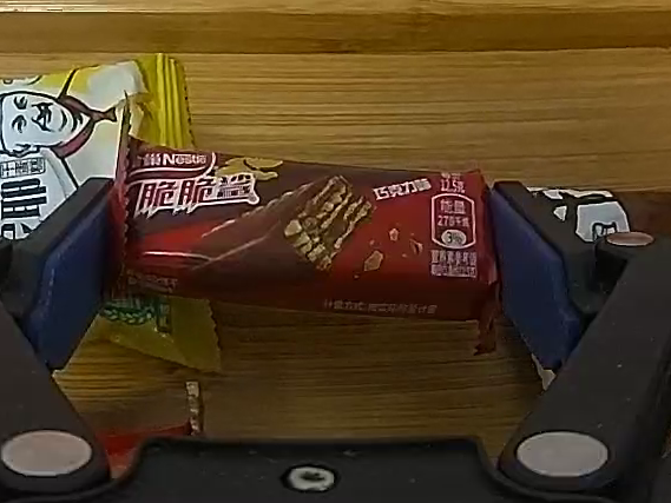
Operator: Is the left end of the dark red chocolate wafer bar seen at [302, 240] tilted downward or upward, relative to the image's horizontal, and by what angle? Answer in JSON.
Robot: {"direction": "up", "degrees": 6}
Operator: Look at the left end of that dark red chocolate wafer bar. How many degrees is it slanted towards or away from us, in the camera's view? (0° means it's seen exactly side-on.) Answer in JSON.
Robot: {"direction": "away", "degrees": 2}
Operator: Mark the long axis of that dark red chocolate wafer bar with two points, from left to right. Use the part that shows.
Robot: [108, 215] and [497, 257]
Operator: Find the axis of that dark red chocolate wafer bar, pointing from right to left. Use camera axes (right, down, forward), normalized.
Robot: x=-0.99, y=-0.10, z=-0.01
